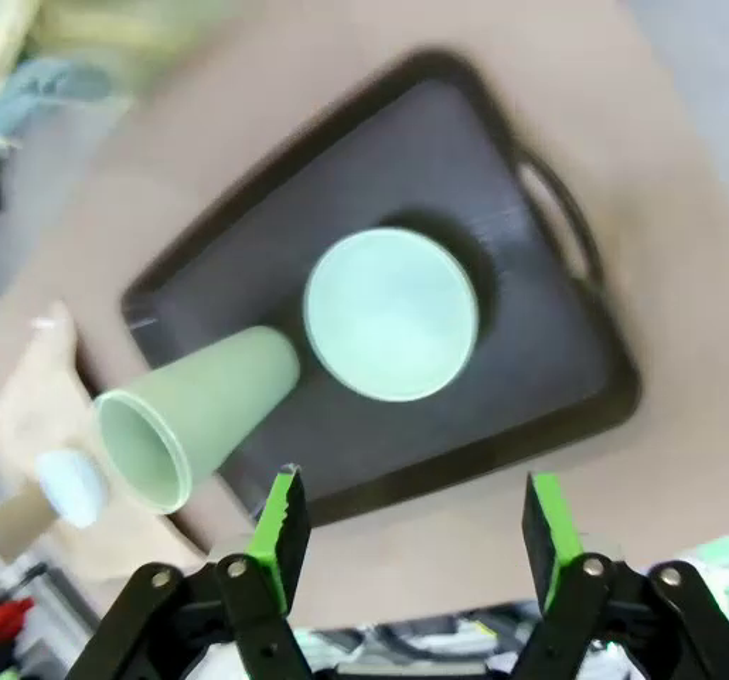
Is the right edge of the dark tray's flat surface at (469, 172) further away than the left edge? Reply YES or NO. NO
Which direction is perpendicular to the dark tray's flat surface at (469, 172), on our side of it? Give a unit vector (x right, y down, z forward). (-0.38, 0.32, -0.87)
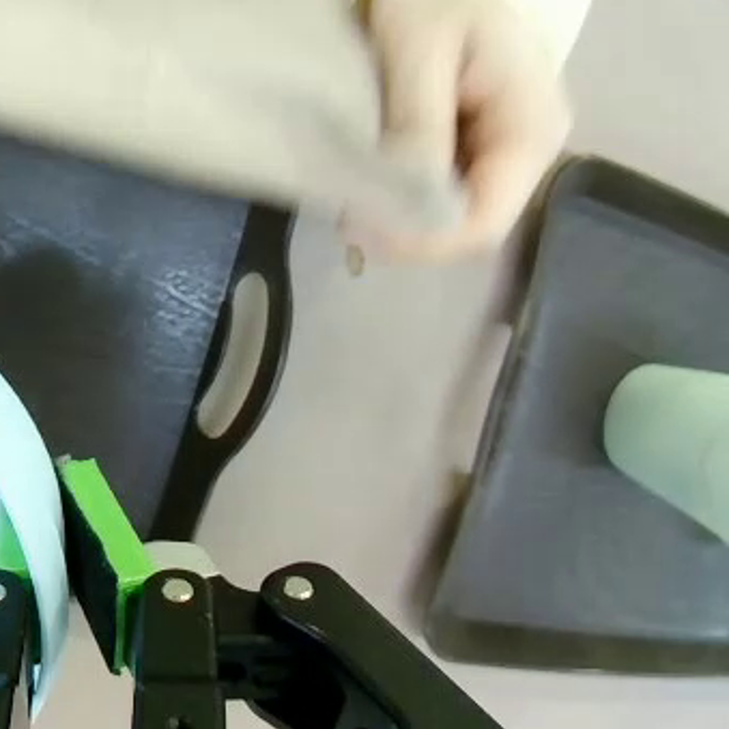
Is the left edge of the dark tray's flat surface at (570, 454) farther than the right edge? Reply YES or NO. NO
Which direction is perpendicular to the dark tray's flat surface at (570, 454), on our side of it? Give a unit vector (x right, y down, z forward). (0.29, 0.16, -0.94)
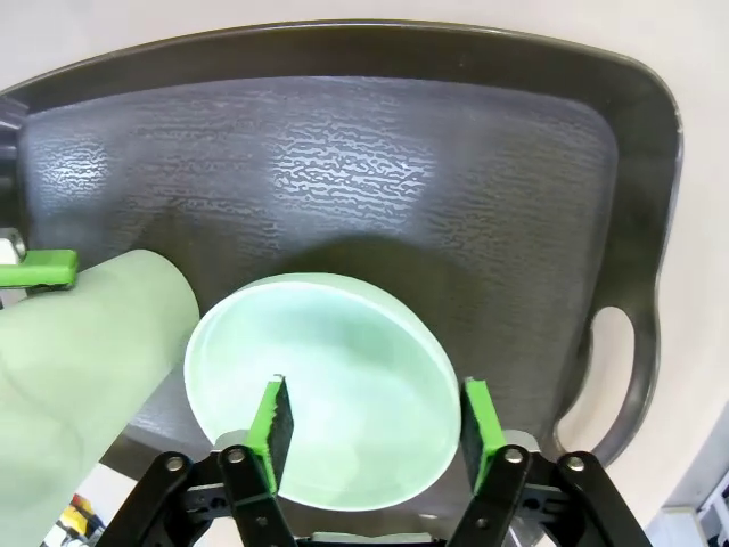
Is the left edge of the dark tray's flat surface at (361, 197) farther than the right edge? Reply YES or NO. YES
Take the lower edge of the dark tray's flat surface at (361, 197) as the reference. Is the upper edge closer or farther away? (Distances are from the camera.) closer
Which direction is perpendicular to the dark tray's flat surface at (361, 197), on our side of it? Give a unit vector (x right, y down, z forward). (-0.18, 0.36, -0.91)
